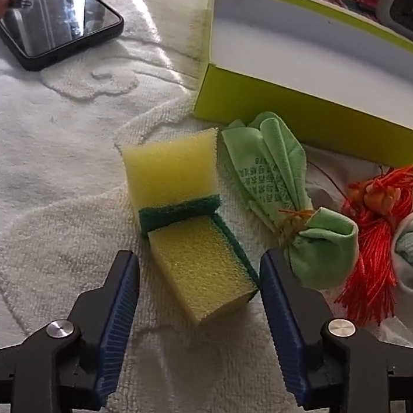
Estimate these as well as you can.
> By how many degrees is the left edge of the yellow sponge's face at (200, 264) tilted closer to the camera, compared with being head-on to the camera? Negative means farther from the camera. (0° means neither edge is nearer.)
7
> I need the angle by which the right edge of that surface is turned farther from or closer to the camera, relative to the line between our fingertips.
farther from the camera by 5°
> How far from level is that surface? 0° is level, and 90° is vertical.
9°
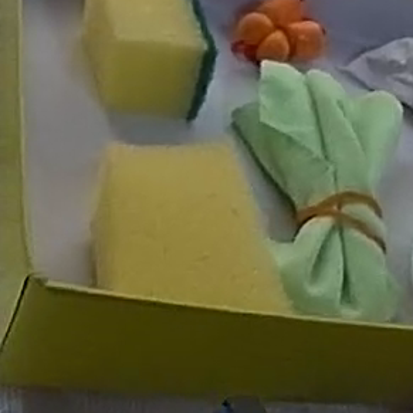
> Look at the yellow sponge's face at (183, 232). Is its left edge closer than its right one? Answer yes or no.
yes
